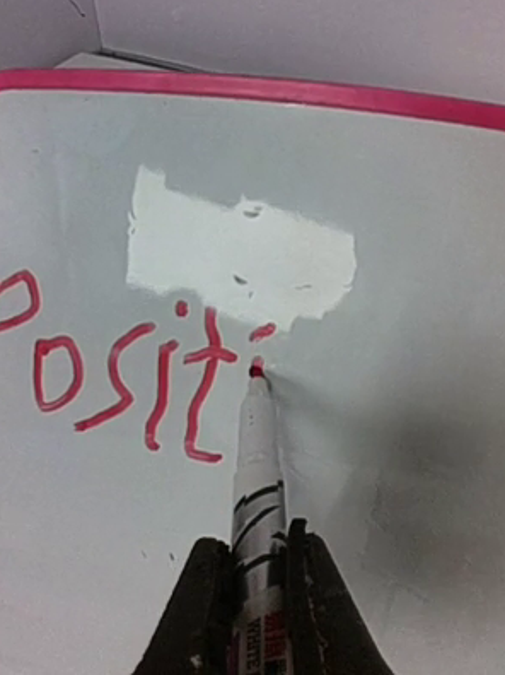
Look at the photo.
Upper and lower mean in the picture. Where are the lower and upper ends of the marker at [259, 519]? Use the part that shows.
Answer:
[261, 674] and [257, 364]
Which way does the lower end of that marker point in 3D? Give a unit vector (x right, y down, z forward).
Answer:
x=0.00, y=0.43, z=-0.90
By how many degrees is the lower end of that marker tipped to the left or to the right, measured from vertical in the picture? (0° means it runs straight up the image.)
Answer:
1 degree to the right
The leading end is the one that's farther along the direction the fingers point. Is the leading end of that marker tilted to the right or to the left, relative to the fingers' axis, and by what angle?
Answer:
0 degrees
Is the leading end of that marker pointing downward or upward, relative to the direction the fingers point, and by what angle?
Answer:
8 degrees downward
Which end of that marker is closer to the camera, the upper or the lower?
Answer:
the lower end
